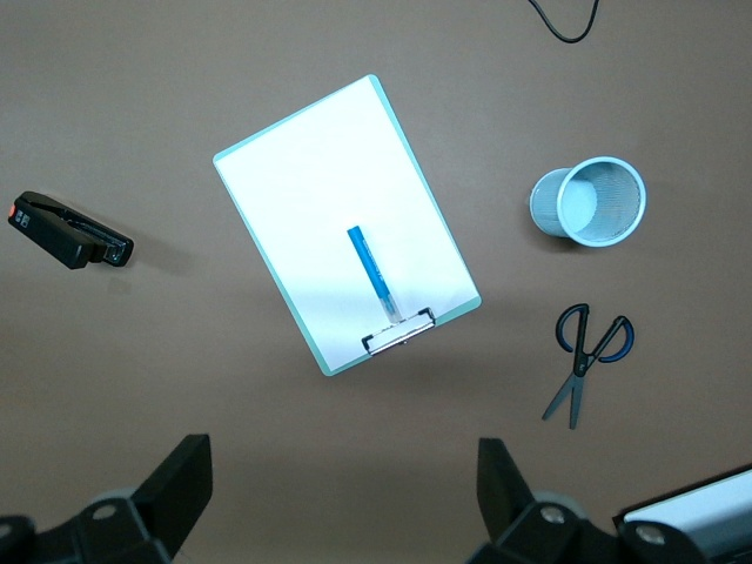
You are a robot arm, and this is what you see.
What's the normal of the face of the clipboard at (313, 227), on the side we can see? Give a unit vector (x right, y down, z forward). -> x=-0.04, y=0.13, z=-0.99
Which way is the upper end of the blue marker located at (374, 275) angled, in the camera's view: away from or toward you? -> Toward me
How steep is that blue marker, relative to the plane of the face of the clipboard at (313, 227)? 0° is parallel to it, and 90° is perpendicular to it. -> 4 degrees
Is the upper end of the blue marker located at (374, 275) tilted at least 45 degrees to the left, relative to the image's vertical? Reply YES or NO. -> NO
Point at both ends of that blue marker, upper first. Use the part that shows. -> (352, 228) and (397, 323)
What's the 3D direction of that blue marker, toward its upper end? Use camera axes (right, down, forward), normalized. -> x=-0.43, y=-0.89, z=-0.17
